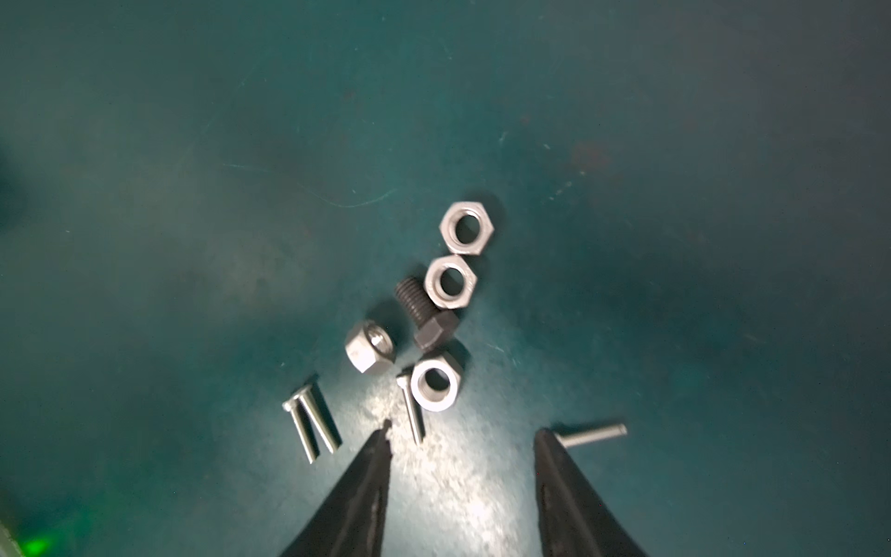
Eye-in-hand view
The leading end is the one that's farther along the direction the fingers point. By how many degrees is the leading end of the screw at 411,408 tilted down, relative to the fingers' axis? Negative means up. -69
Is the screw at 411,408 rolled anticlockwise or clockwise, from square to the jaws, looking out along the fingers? anticlockwise
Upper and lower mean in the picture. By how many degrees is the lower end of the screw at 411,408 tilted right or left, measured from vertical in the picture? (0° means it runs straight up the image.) right by 15°
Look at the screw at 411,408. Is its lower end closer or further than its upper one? further
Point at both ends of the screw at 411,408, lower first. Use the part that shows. 420,444 and 402,374
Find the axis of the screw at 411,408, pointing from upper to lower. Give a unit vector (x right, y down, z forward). x=0.24, y=0.96, z=0.11
